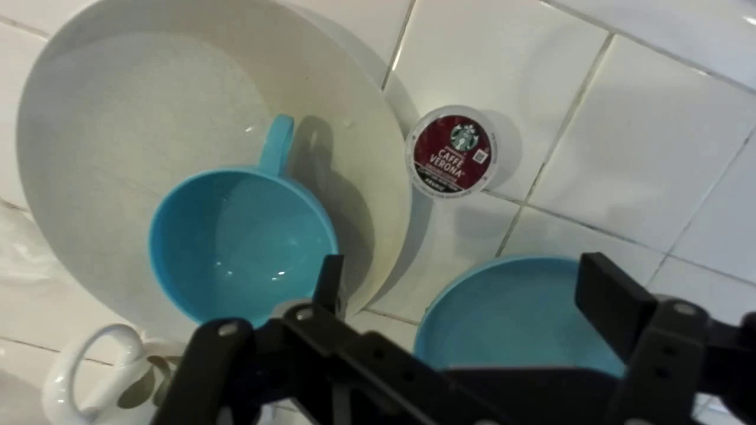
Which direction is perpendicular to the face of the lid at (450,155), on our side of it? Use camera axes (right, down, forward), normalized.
(-0.04, 0.39, -0.92)
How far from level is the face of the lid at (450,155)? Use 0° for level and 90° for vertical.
2 deg
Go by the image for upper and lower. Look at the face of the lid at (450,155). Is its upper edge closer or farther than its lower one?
closer
